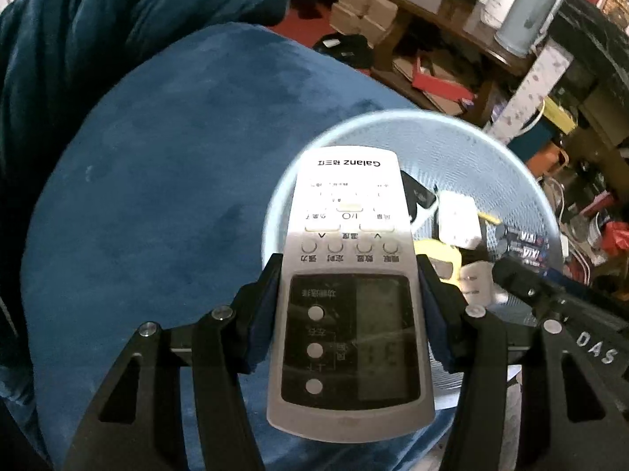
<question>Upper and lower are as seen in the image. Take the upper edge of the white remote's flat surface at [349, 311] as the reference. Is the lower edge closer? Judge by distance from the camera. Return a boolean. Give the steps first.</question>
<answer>Normal (right, down, forward): x=-0.11, y=-0.55, z=-0.83
Result: True</answer>
